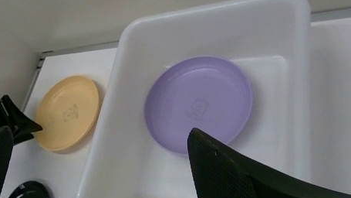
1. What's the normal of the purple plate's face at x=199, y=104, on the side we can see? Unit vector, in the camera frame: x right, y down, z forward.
[-0.33, -0.38, -0.86]
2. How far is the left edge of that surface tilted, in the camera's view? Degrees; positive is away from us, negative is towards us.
17
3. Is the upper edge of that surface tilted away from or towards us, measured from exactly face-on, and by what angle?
Away by 22°.
